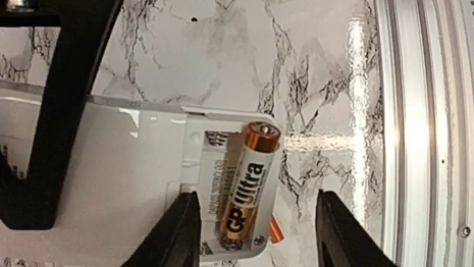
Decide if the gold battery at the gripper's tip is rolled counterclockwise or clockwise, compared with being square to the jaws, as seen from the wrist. Clockwise.
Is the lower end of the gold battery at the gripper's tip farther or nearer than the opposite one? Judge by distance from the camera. Farther.
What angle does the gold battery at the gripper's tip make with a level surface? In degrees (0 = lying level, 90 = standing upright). 23 deg.
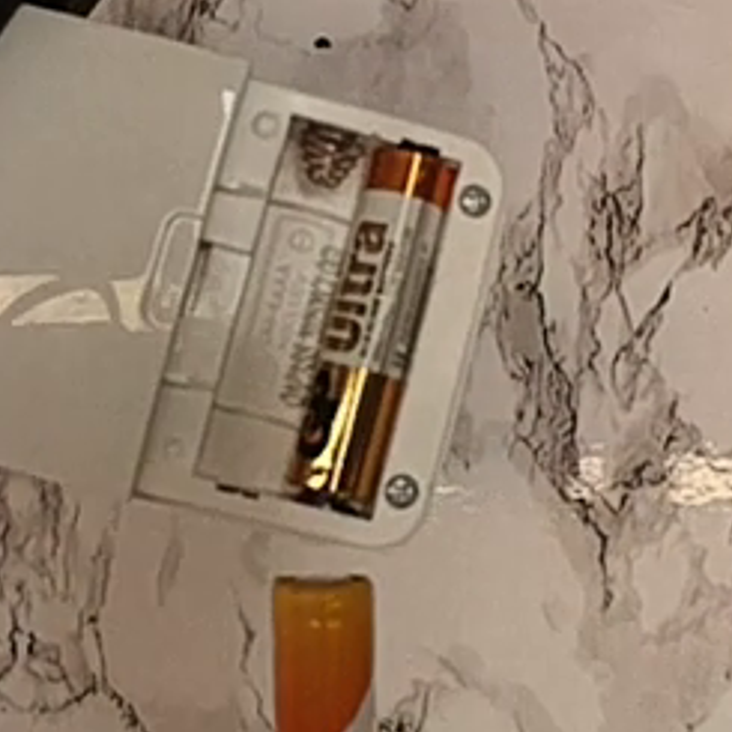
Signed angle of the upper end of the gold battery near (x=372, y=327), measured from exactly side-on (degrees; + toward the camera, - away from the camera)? -7
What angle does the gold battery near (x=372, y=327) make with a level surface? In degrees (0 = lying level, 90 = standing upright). 1 deg.
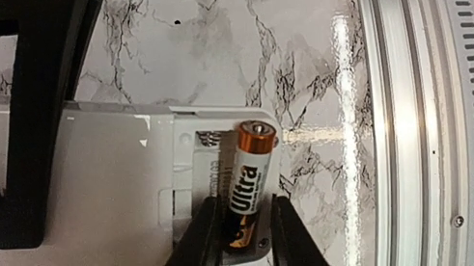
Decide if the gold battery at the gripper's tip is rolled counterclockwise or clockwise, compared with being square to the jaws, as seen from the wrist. Clockwise.
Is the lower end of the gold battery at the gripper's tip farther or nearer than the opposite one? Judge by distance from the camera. Farther.
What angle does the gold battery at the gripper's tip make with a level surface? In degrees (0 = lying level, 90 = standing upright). 27 deg.
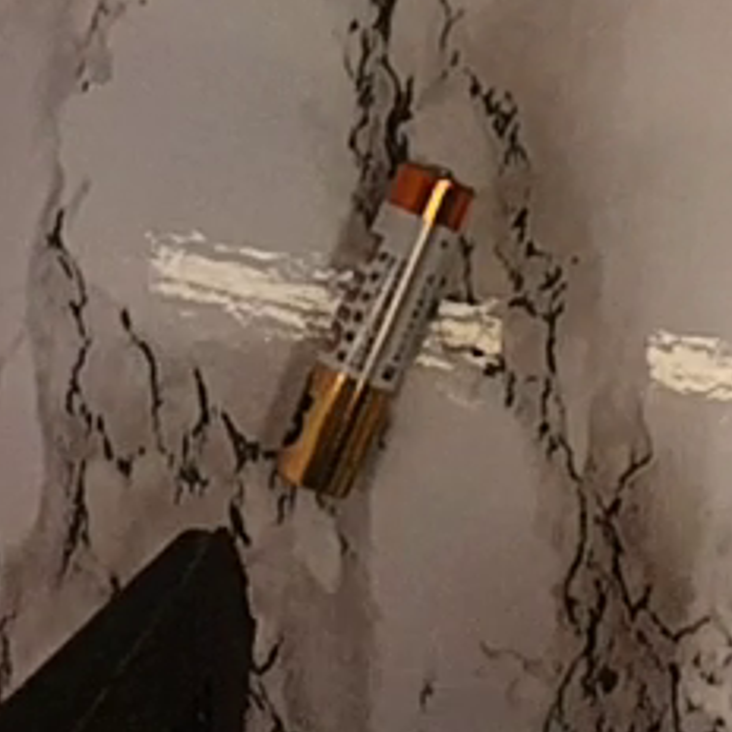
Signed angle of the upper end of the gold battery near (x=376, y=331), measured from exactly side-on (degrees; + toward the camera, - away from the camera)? 7
